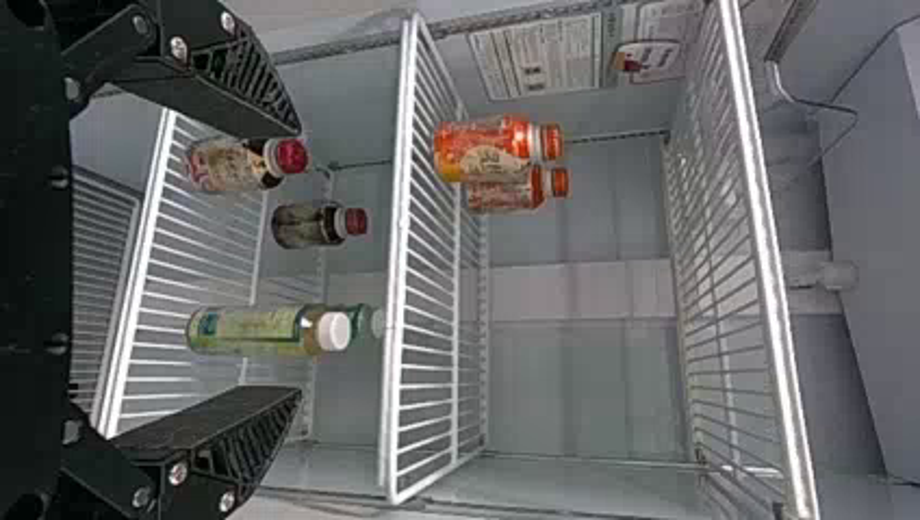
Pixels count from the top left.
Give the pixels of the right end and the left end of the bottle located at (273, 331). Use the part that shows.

(350, 330) and (187, 331)

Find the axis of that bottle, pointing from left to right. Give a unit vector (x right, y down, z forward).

x=0.98, y=-0.04, z=-0.18

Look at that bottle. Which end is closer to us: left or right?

Right.

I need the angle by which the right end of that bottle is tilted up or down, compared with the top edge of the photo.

Up by 1°.

